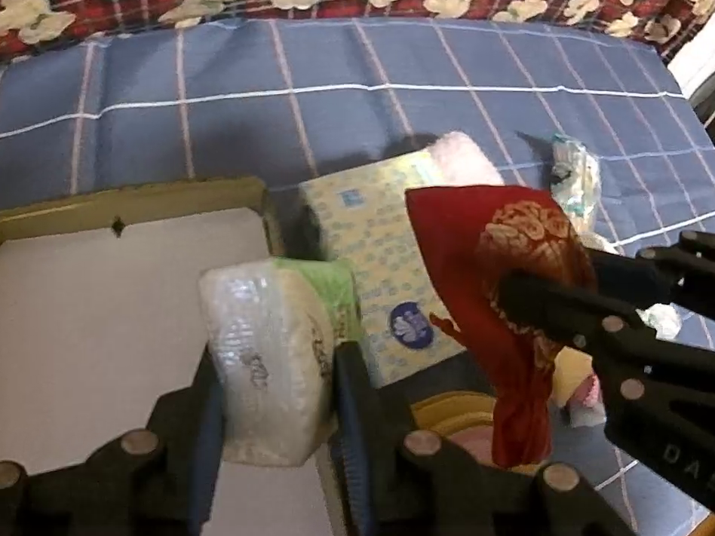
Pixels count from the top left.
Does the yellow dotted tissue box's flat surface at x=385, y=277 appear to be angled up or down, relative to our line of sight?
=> Up.
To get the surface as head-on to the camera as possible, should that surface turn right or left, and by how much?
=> Turn it 14° left.
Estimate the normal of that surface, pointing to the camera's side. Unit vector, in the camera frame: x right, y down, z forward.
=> [0.17, -0.34, -0.93]
